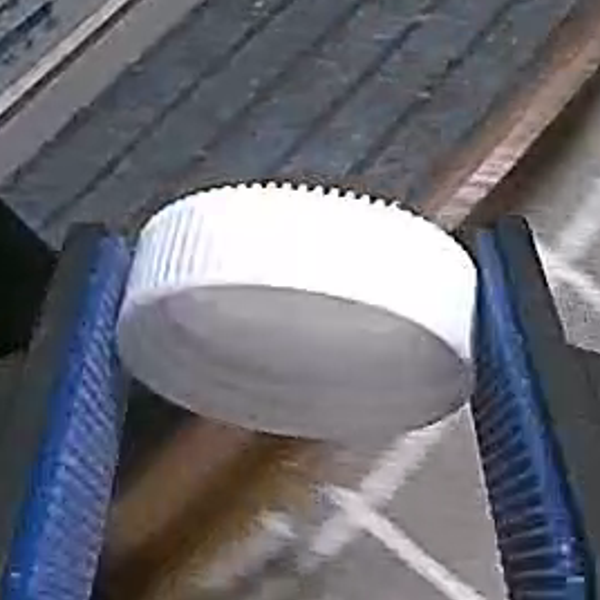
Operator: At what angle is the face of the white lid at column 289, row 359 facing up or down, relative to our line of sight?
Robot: 56° down.
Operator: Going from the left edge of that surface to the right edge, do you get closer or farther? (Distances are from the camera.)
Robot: Closer.
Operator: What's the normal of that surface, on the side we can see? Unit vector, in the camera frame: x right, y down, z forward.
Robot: [-0.15, 0.79, -0.59]
